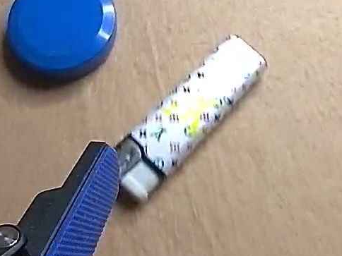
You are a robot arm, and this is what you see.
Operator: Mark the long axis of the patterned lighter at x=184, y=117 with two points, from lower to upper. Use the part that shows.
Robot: x=119, y=188 and x=249, y=45
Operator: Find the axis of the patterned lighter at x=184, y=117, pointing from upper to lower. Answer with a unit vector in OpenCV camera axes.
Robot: (-0.65, 0.71, -0.25)
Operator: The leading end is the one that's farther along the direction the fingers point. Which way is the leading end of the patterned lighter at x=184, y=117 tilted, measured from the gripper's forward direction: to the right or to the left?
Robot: To the right
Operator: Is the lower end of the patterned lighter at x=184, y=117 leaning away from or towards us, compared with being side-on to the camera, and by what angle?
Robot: 18° towards us
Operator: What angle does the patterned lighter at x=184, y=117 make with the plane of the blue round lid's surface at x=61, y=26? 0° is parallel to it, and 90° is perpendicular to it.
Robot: 0°
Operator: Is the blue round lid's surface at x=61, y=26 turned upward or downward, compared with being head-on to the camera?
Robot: Upward
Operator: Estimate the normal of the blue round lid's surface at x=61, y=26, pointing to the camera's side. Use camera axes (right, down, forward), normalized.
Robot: (0.10, -0.26, -0.96)
